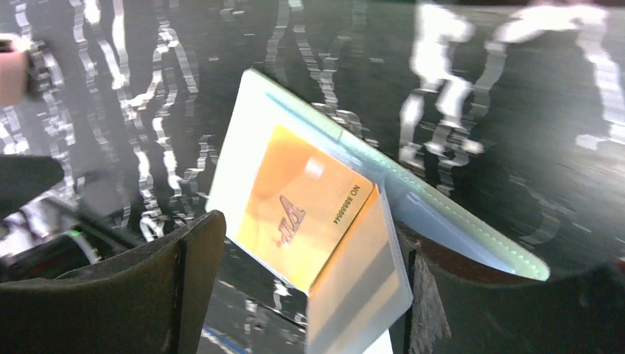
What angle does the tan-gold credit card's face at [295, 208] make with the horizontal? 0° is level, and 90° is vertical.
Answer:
5 degrees
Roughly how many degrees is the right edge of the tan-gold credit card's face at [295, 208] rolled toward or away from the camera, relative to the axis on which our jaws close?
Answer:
toward by 30 degrees
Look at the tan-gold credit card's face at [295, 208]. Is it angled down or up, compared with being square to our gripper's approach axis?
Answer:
up
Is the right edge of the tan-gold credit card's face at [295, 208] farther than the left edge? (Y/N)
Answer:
N
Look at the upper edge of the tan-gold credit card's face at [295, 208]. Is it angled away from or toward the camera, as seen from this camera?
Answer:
toward
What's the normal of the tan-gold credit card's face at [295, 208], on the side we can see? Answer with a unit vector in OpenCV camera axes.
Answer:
x=-0.49, y=0.28, z=-0.83
